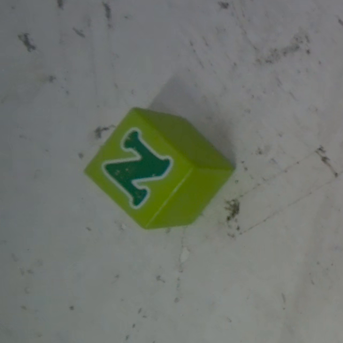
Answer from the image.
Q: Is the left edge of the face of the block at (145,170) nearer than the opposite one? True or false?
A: False
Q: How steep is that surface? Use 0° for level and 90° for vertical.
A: 1°
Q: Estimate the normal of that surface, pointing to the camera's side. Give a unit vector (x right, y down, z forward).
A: x=-0.69, y=-0.03, z=-0.73
